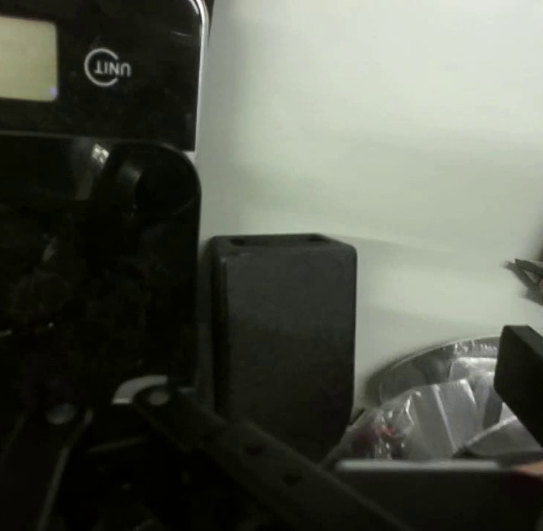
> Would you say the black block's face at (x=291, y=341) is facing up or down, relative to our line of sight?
down
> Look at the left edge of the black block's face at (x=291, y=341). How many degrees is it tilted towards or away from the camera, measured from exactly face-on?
towards the camera by 16°
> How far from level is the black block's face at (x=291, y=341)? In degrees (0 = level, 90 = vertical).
7°
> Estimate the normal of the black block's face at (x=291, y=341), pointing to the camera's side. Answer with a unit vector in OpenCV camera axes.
[0.24, 0.08, -0.97]
